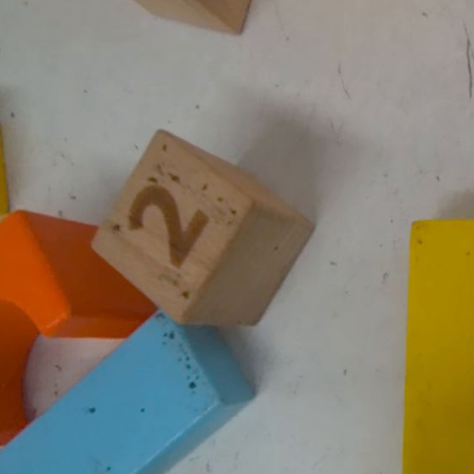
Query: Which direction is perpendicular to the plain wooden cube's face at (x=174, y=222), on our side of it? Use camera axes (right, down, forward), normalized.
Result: [-0.52, -0.14, -0.84]
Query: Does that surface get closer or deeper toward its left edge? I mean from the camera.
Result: Deeper
